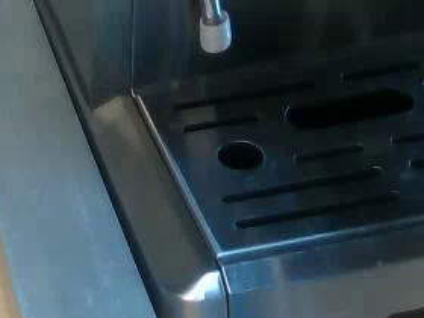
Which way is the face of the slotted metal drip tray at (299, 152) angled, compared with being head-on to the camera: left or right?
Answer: Right
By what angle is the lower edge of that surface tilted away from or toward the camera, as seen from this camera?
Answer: 51° toward the camera
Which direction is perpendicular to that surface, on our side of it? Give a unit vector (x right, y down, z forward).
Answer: (0.08, -0.77, -0.64)
